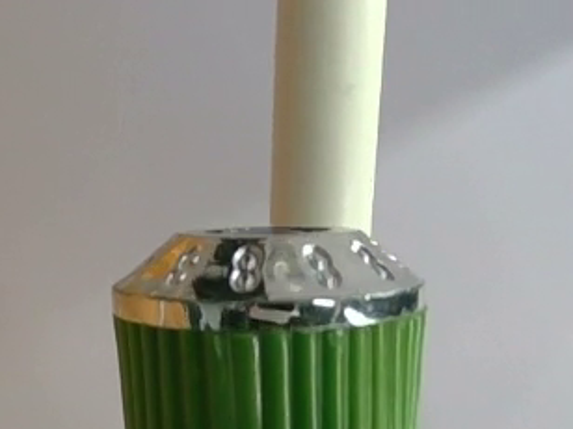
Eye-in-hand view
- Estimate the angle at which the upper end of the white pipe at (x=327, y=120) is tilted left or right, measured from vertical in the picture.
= Right by 3°
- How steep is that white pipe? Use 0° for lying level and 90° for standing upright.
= 0°
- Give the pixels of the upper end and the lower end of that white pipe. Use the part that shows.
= (x=333, y=0) and (x=321, y=229)
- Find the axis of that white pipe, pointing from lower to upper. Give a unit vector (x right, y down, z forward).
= [0.04, -1.00, -0.04]
